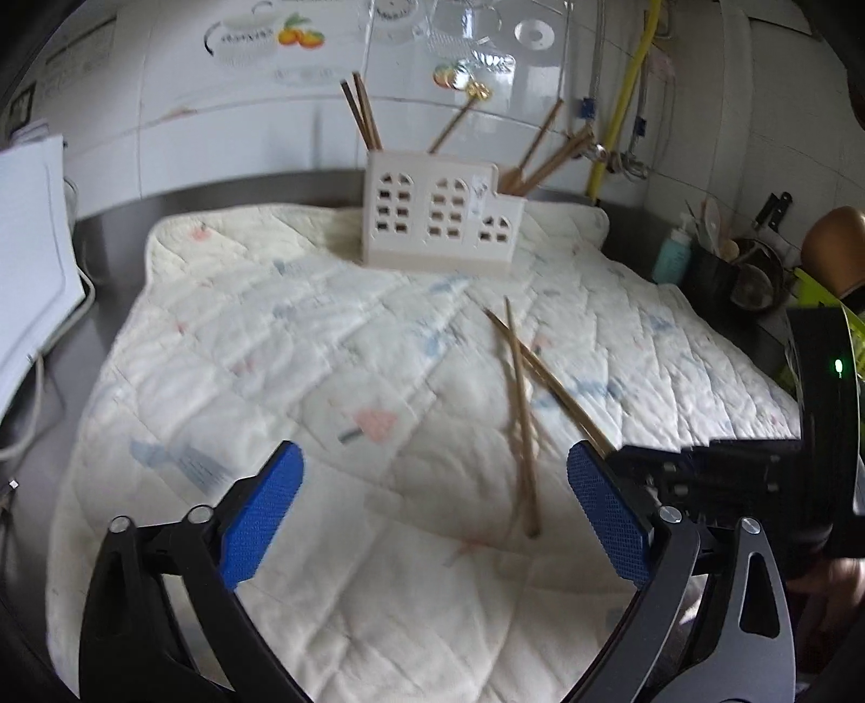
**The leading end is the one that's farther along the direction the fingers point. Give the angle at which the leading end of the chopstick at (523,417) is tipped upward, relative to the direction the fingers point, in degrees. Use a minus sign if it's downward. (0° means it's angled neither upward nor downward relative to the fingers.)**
21

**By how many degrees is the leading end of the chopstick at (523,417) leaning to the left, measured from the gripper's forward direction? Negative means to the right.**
-7

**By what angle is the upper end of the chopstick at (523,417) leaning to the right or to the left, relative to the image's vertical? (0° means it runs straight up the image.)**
left by 6 degrees

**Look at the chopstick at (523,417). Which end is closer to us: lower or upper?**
lower

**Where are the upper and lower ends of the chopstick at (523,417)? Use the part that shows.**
(507,296) and (532,538)

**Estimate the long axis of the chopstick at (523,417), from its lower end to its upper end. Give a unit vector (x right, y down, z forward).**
(0.12, -0.59, 0.80)

